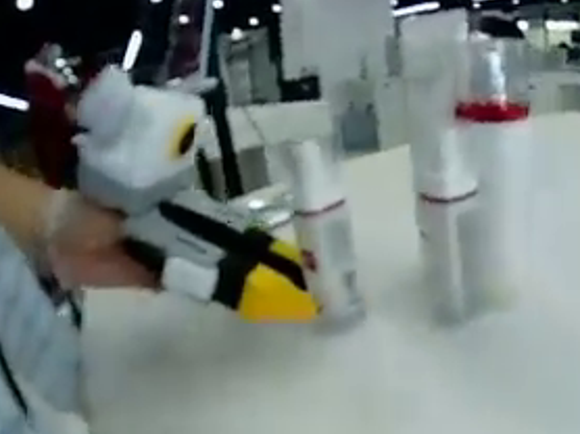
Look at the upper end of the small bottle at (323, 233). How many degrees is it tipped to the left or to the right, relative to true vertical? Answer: To the right by 1°.
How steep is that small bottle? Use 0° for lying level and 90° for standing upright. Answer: 88°.
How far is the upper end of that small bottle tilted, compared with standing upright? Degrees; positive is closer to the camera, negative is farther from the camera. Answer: -1
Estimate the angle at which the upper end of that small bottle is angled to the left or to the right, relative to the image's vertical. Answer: To the left by 10°.
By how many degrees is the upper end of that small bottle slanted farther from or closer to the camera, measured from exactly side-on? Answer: Closer to the camera by 19°.
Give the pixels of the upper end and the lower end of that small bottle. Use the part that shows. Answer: (308, 139) and (343, 327)
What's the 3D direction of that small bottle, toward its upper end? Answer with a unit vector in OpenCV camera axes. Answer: x=-0.20, y=-0.94, z=-0.27
